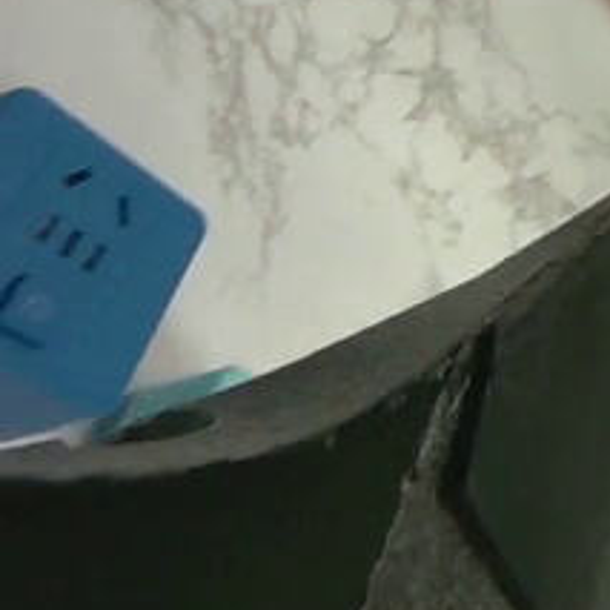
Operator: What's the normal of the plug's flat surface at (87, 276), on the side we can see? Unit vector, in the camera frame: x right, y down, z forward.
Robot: (0.73, -0.18, -0.66)
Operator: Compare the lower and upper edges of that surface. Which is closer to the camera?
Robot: lower
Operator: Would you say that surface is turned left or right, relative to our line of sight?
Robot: right
